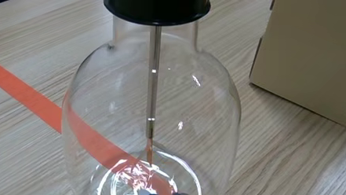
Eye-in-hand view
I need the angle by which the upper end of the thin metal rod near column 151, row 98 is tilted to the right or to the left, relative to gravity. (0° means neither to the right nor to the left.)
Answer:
to the right by 2°
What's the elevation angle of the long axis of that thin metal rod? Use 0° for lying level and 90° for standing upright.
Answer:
72°
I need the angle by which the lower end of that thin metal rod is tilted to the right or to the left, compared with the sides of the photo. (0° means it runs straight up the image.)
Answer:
to the left by 3°
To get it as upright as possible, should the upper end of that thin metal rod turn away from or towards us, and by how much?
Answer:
turn it towards us by 17°
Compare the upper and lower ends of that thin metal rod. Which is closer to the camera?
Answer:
the upper end
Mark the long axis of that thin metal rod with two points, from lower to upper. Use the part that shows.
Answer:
column 148, row 163 and column 155, row 26
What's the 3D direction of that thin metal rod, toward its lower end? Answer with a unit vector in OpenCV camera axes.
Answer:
[-0.08, 0.95, 0.30]
